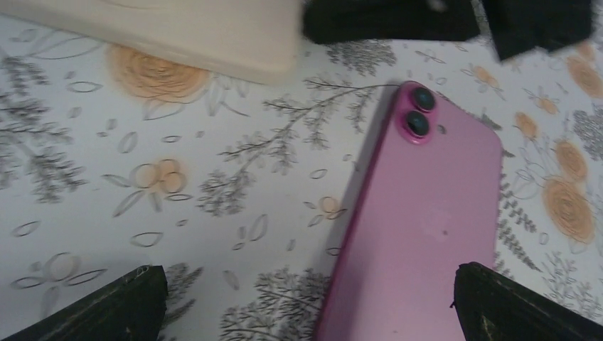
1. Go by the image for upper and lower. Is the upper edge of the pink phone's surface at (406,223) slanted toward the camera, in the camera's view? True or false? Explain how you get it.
Normal (right, down, forward): x=0.35, y=-0.30, z=-0.89
Result: False.
